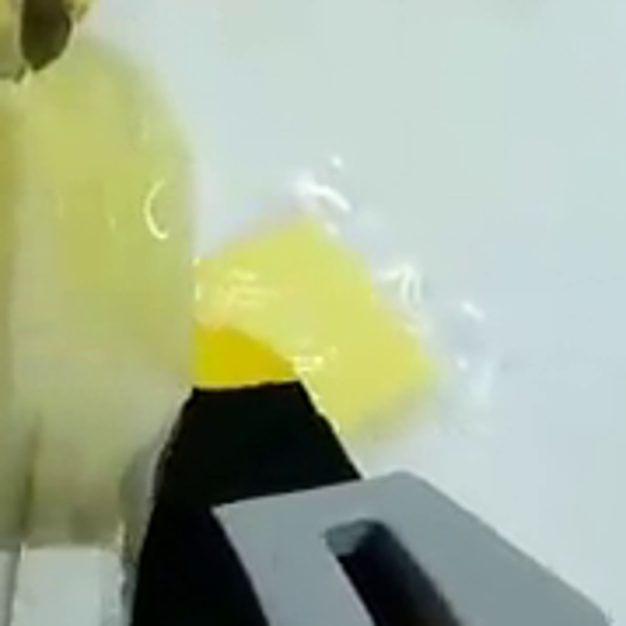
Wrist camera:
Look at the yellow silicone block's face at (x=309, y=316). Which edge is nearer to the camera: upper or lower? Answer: Lower.
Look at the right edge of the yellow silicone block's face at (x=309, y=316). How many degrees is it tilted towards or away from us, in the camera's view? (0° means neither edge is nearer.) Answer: 15° away.
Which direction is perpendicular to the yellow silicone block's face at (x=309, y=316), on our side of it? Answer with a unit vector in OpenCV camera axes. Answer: x=0.22, y=-0.51, z=-0.83
